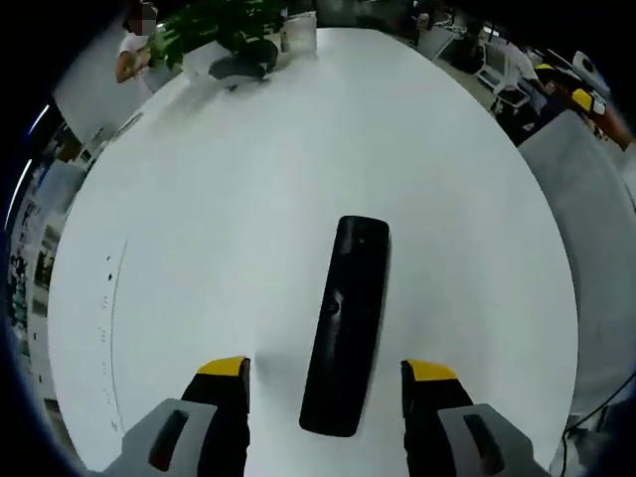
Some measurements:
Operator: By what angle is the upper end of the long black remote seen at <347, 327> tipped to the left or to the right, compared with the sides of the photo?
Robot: 9° to the right.
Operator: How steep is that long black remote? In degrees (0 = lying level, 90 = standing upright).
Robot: 1°.
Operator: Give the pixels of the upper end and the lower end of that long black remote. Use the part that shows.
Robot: <362, 217> and <326, 435>
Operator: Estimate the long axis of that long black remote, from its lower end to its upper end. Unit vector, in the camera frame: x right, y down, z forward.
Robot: [0.19, -0.89, 0.42]
